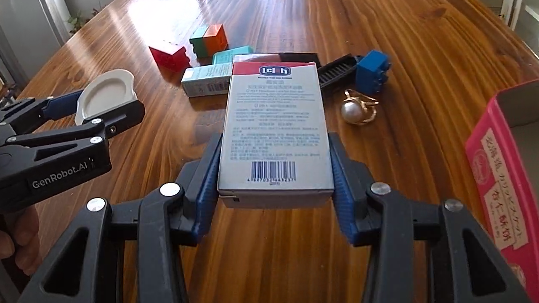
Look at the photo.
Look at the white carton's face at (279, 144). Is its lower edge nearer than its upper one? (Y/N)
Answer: Y
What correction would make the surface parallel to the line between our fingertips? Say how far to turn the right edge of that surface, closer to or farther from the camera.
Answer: Turn it farther from the camera by 1°.
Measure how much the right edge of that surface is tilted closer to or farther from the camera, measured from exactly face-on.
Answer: 0°.
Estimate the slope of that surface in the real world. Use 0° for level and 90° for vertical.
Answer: 11°.
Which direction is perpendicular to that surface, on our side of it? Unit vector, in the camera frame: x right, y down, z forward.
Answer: x=-0.03, y=-0.45, z=-0.89
